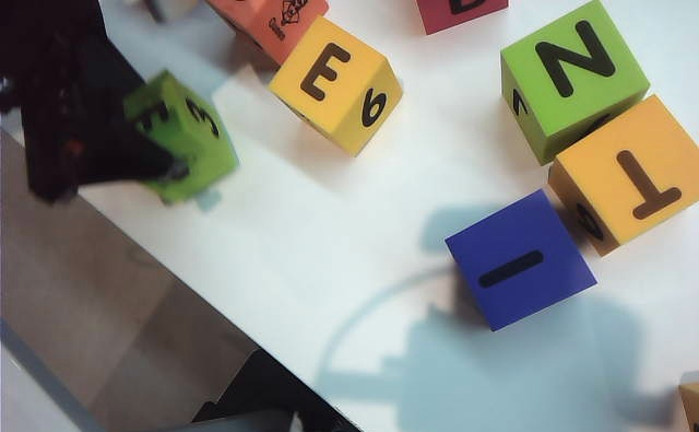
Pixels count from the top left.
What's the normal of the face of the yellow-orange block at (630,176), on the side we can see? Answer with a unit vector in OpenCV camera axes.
[-0.31, -0.19, -0.93]
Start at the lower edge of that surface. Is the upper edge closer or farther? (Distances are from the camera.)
farther
